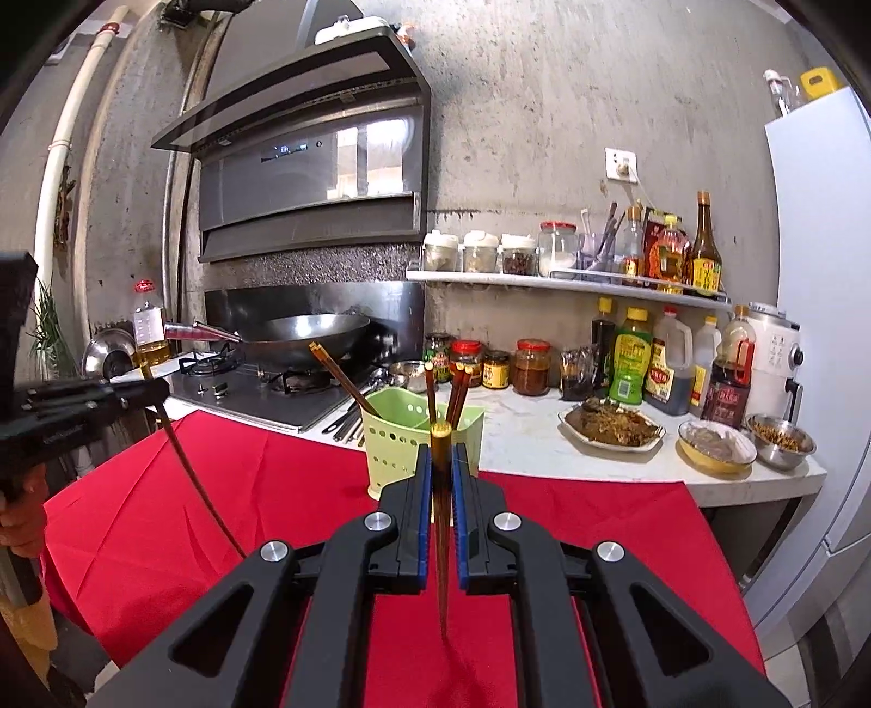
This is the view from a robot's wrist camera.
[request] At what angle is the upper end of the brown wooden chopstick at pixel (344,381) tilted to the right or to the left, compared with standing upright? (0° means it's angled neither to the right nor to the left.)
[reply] 33° left.
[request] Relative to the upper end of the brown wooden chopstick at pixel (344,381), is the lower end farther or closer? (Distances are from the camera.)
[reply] Farther.
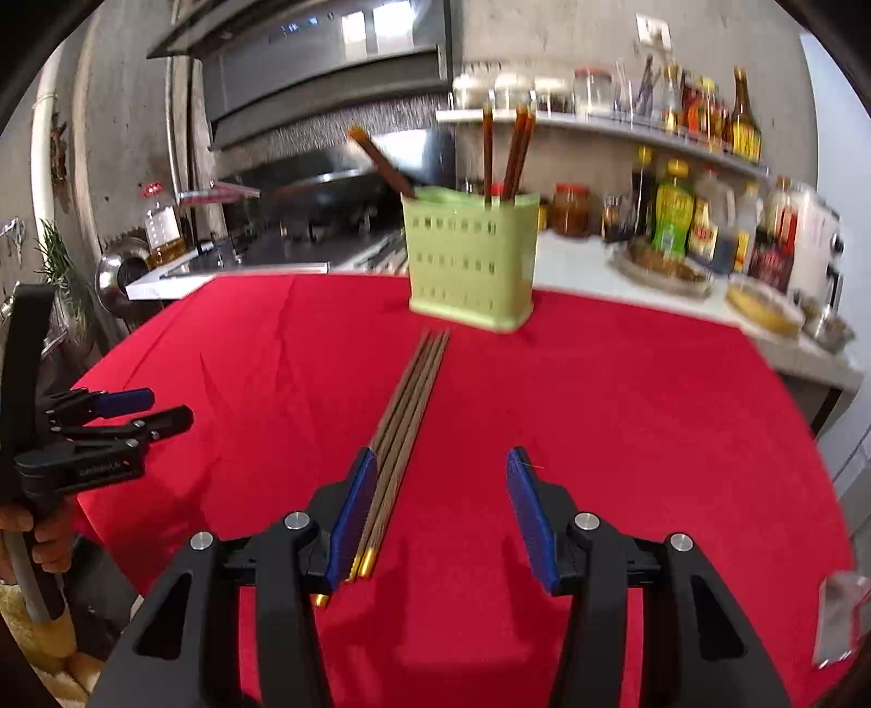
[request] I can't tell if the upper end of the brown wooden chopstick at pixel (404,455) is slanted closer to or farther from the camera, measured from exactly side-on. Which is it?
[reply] Farther.
